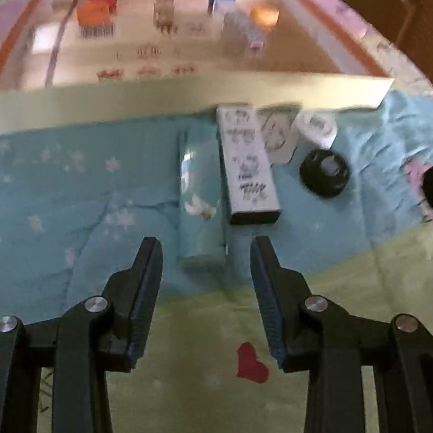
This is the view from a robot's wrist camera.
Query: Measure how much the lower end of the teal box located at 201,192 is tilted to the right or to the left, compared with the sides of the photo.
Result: To the right by 1 degree.
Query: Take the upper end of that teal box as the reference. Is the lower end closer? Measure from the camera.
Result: Yes.
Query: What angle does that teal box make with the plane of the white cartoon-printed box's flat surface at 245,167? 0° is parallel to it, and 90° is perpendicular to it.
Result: 5 degrees.
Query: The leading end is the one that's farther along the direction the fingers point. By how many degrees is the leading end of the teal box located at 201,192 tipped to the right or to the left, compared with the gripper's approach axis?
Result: To the left by 2 degrees.
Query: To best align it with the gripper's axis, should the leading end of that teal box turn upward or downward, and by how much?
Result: Turn it downward by 32 degrees.
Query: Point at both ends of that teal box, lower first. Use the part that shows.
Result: 203,268 and 199,116
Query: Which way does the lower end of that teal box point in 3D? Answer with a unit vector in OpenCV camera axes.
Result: [0.05, 0.83, -0.55]
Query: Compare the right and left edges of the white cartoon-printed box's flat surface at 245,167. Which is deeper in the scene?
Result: The right edge.
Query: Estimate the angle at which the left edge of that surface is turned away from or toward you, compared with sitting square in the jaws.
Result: Toward me by 5 degrees.
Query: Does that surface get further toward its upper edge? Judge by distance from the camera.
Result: Yes.
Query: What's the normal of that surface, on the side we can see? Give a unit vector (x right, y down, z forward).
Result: [0.12, -0.47, -0.87]
